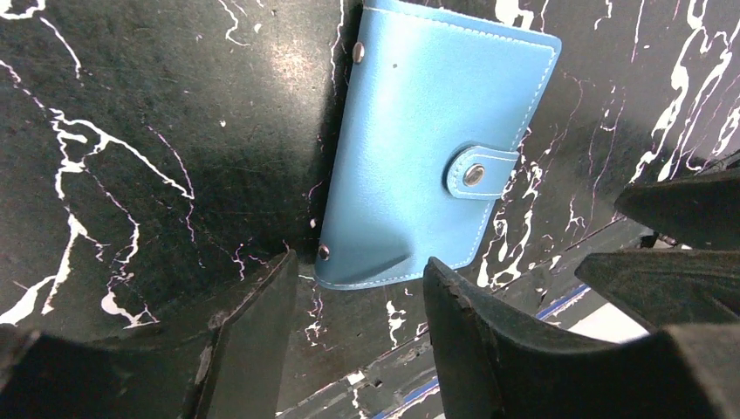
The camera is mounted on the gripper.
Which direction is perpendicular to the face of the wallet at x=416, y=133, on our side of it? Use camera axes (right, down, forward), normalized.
x=0.43, y=0.50, z=-0.75
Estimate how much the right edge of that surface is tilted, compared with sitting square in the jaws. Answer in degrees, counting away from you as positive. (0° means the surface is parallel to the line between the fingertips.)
25
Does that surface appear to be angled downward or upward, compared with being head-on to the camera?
down
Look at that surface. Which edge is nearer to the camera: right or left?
left
